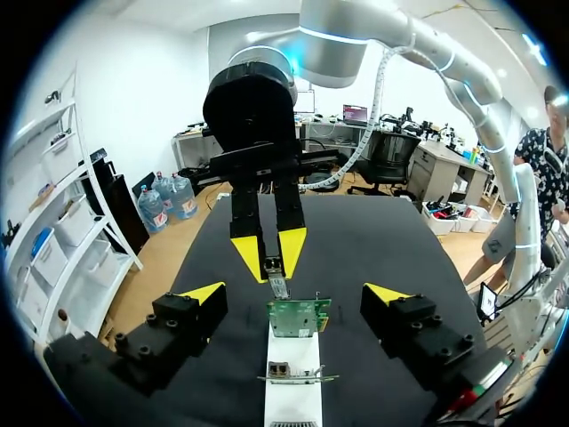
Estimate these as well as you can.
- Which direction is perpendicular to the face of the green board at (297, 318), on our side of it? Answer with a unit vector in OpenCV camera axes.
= [-0.05, 0.59, -0.81]
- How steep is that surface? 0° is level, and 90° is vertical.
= 90 degrees
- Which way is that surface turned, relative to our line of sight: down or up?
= down
